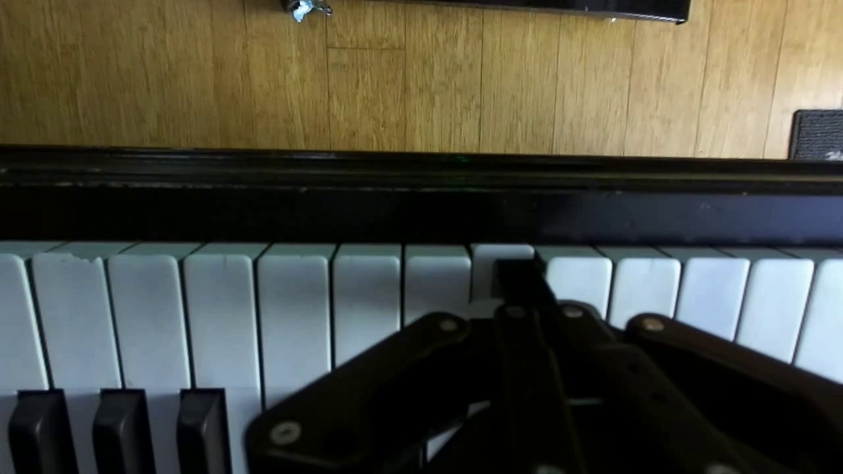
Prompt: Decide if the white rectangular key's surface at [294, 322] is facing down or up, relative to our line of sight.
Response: Down

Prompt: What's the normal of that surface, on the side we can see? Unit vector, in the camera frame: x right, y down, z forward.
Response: (0.05, 0.24, -0.97)

